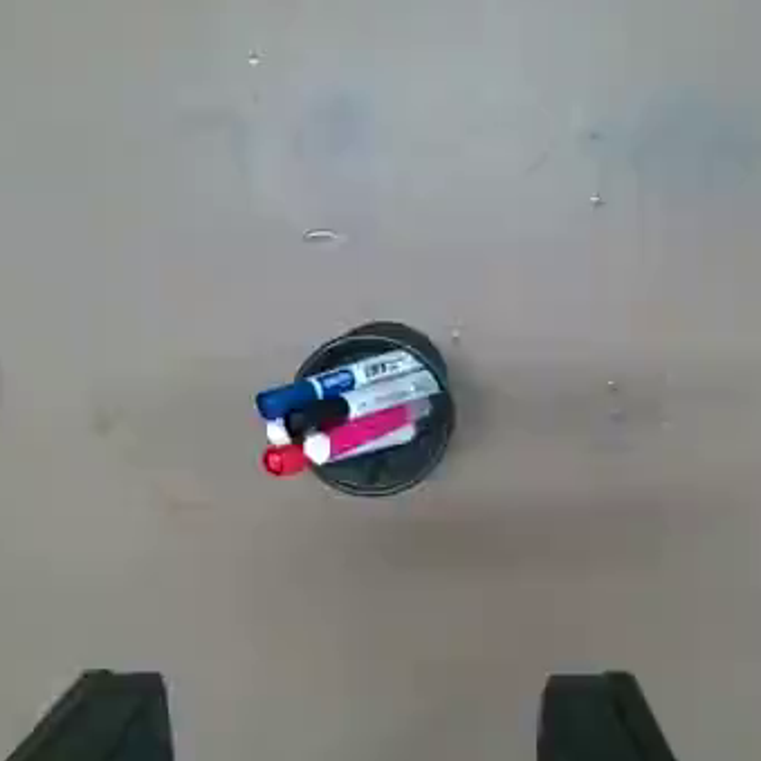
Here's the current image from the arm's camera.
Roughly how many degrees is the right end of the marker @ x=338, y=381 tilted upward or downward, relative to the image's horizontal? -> up by 18°
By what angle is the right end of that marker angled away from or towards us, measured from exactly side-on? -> away by 41°
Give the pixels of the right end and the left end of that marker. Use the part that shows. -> x=418, y=355 and x=257, y=406
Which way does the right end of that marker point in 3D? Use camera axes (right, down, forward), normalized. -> (0.69, -0.23, 0.69)
